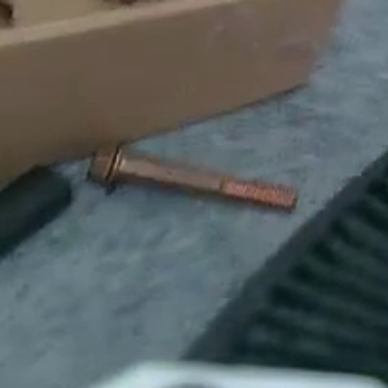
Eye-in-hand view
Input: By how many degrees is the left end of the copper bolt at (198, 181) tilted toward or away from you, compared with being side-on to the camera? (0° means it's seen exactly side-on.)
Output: Toward by 6 degrees.
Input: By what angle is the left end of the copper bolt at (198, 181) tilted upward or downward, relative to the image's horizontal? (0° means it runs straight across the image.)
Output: Up by 11 degrees.
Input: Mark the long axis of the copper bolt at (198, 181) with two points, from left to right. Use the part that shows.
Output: (92, 160) and (296, 200)
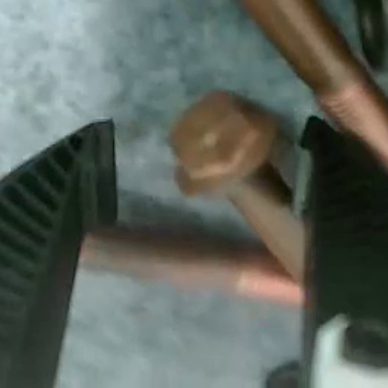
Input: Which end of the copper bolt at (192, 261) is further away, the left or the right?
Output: Right.
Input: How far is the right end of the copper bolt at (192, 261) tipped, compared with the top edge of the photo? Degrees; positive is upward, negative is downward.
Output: -11
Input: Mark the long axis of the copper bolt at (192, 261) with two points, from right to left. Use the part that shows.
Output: (304, 284) and (83, 240)
